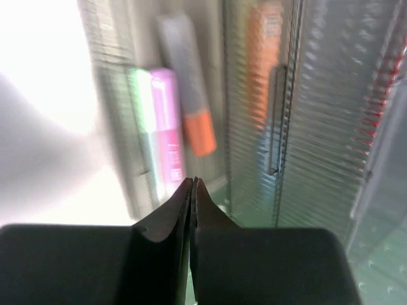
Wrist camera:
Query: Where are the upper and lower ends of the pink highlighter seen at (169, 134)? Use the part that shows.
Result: (162, 68) and (175, 197)
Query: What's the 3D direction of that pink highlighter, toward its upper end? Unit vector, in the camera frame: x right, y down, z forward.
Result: (-0.03, -0.88, -0.48)
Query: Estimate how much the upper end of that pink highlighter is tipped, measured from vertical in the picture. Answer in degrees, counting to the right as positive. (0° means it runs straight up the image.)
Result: -6
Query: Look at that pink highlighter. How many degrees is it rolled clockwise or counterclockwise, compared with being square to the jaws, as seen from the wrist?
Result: 2 degrees CCW
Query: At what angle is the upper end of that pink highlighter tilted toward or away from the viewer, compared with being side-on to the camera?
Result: 26 degrees toward
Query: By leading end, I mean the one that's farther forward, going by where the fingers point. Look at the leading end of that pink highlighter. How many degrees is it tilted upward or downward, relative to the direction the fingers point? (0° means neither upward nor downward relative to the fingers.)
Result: 69 degrees up
